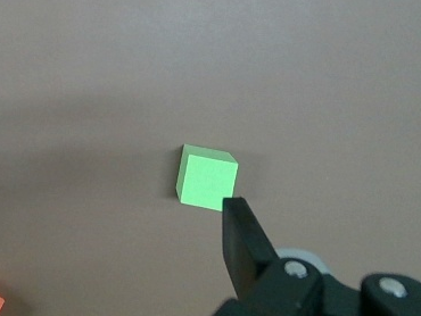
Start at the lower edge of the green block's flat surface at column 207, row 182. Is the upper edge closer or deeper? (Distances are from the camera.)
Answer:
Closer.
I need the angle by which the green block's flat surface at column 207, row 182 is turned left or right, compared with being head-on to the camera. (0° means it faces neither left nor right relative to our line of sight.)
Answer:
5 degrees right.
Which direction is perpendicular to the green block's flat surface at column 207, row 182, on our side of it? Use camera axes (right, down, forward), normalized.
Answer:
[0.10, 0.21, -0.97]
